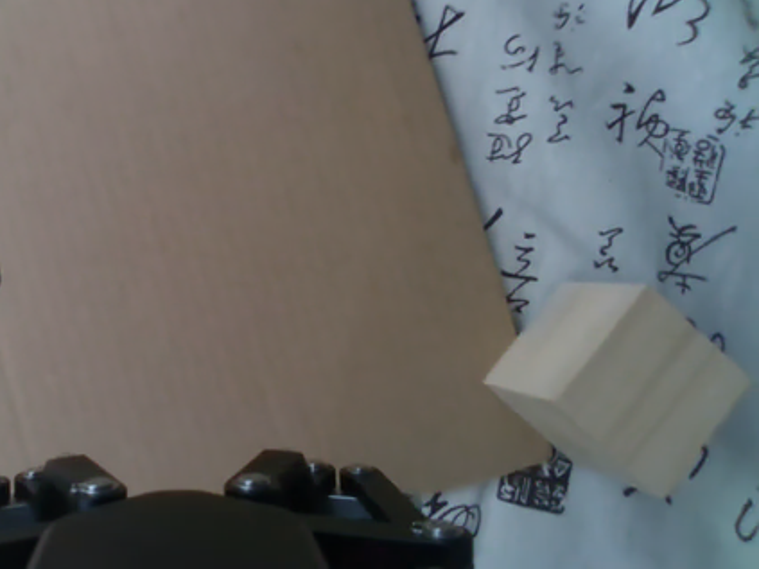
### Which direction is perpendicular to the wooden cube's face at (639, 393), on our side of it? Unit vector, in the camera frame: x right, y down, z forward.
(0.33, 0.06, -0.94)

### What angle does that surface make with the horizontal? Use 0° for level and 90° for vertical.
6 deg.

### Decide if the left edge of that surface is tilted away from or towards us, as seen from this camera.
Towards.

